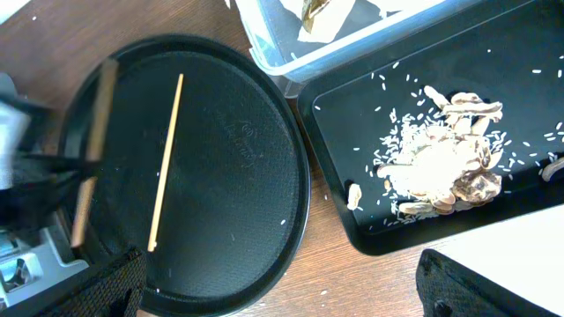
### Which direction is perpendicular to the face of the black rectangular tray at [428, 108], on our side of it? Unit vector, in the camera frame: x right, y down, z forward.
x=-0.25, y=0.04, z=-0.97

